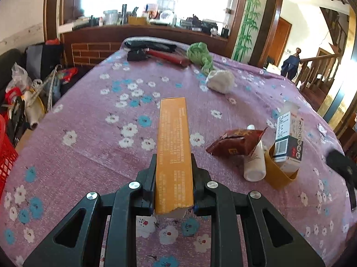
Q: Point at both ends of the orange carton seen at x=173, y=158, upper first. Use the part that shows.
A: x=171, y=97 and x=176, y=217
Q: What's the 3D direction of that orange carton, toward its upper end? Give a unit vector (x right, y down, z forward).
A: x=-0.06, y=-0.79, z=0.62
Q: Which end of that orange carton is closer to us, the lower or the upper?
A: the lower end
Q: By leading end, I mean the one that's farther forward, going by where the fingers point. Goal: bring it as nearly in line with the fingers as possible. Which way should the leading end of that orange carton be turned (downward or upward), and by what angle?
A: turn it 32° downward
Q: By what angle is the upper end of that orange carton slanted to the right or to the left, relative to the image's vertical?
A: 2° to the left
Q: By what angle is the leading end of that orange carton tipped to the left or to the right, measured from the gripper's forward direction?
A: 2° to the left
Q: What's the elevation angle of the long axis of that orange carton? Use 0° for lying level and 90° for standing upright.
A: 4°
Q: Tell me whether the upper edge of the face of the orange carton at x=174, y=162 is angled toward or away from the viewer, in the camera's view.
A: away from the viewer
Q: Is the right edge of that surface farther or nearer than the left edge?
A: nearer
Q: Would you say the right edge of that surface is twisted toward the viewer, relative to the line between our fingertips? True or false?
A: true
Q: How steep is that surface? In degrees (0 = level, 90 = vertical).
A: 20°
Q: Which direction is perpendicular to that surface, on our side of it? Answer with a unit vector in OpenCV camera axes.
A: x=-0.16, y=-0.60, z=-0.78
